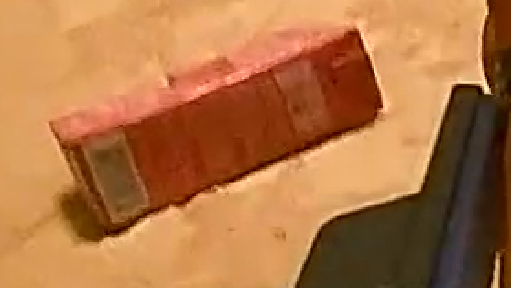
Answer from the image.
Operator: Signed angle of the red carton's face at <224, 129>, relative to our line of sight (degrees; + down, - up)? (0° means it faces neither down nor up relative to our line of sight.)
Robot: 7
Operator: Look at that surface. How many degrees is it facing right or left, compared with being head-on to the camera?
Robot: right by 16°
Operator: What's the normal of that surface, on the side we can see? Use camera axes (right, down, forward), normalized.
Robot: [0.30, 0.13, -0.94]
